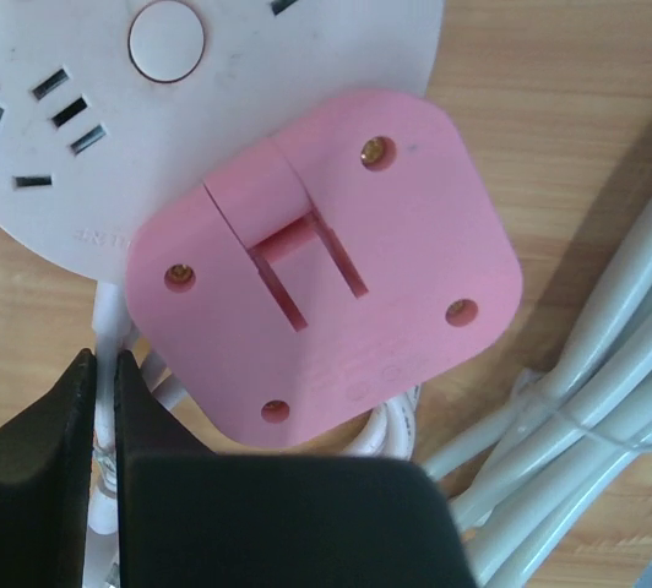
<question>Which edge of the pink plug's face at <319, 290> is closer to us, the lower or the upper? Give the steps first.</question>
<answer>Normal (right, down, forward): [0.26, 0.40, -0.88]
Result: the upper edge</answer>
